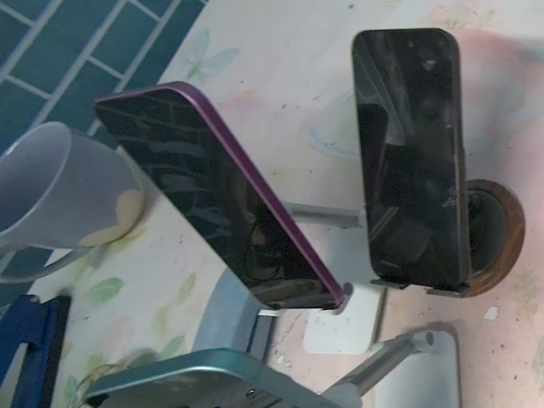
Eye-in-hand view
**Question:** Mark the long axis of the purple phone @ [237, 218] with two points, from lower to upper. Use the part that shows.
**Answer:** [315, 321] and [137, 87]

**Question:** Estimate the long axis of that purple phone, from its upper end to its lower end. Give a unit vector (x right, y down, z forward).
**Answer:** x=0.46, y=0.82, z=0.34

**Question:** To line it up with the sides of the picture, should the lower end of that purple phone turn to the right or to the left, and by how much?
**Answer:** Turn it left by 37 deg

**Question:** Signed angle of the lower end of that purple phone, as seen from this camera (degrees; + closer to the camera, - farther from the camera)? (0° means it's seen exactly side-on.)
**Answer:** -21

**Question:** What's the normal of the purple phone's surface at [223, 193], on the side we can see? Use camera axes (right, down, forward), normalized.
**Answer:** x=-0.60, y=0.57, z=-0.56

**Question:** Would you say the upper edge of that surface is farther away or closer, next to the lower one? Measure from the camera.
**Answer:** Closer

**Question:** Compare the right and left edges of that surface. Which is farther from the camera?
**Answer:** Left

